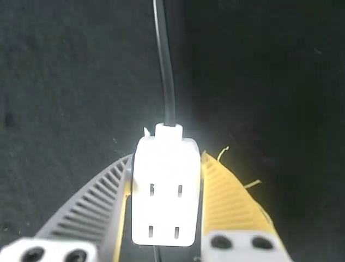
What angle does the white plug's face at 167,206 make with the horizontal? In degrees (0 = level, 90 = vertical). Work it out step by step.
Normal (right, down, forward): x=0.04, y=0.34, z=-0.94
Up: x=0.07, y=0.52, z=-0.85
Result: 12°.
